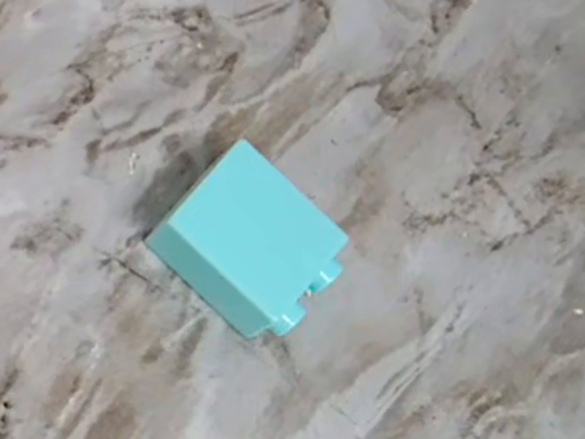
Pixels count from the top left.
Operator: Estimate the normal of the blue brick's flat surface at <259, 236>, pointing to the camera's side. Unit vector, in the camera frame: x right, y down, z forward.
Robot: x=0.45, y=-0.25, z=-0.85
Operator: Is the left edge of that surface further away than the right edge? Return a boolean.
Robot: False
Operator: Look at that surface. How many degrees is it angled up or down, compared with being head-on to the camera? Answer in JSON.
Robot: {"direction": "up", "degrees": 16}
